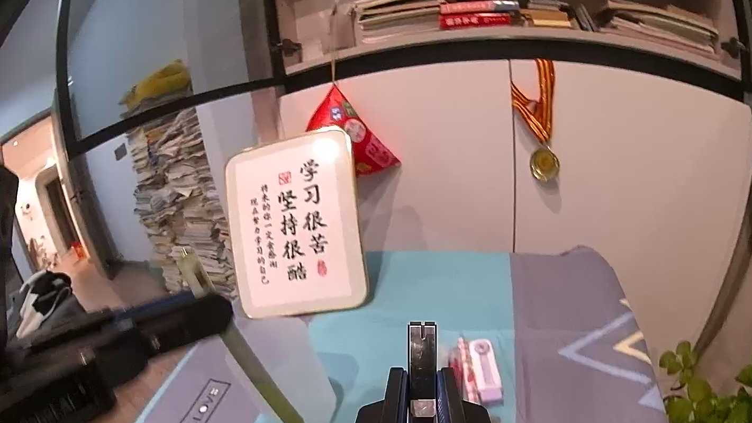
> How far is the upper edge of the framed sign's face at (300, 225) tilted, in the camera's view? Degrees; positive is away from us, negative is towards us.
2
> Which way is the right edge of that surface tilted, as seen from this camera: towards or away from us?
Towards
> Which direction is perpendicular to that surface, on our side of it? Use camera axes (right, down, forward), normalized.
(-0.13, -0.08, -0.99)
